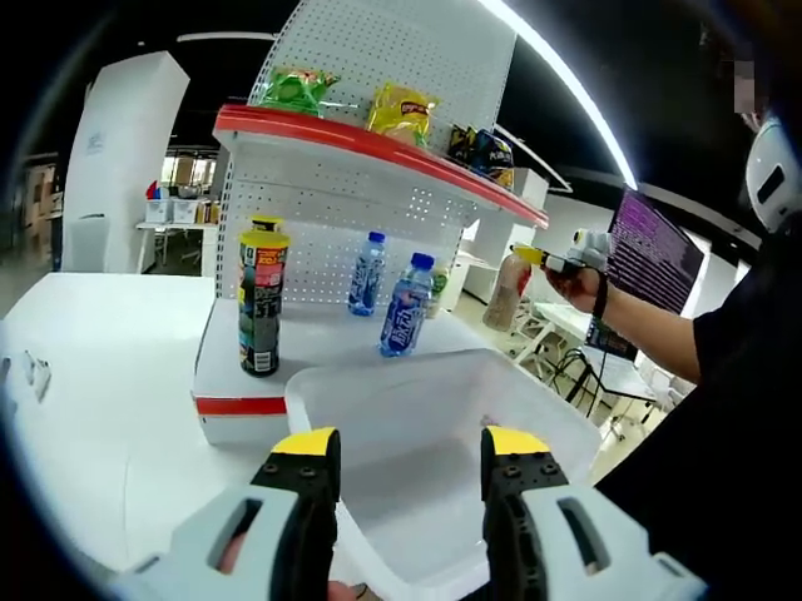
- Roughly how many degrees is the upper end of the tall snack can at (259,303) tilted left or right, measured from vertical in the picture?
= 4 degrees right
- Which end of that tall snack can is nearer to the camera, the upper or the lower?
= upper
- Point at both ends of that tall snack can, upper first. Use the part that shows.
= (268,231) and (257,376)
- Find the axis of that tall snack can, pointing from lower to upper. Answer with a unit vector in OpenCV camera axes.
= x=0.30, y=-0.89, z=-0.34
